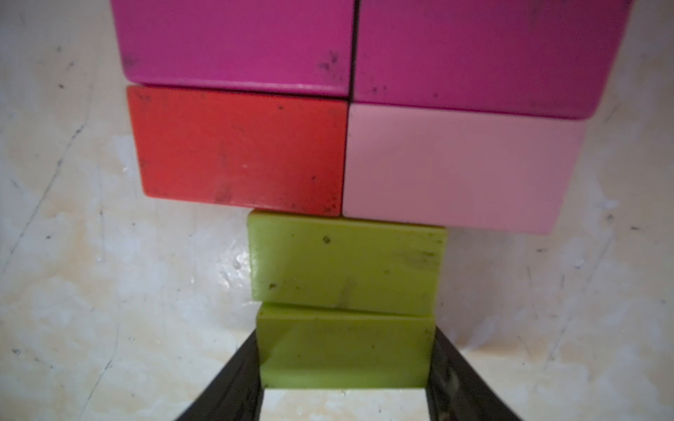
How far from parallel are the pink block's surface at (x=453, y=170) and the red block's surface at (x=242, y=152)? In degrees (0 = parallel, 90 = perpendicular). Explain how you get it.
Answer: Normal (right, down, forward): x=-0.07, y=0.32, z=-0.95
Other normal: x=-0.08, y=0.31, z=-0.95
Result: 1°
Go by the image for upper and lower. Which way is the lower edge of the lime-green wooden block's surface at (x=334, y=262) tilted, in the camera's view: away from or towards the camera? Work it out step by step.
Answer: Normal (right, down, forward): x=-0.06, y=0.30, z=-0.95
Result: away from the camera
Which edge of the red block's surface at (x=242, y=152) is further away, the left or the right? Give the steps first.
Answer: Normal (right, down, forward): x=-0.08, y=0.31, z=-0.95
Result: the left edge
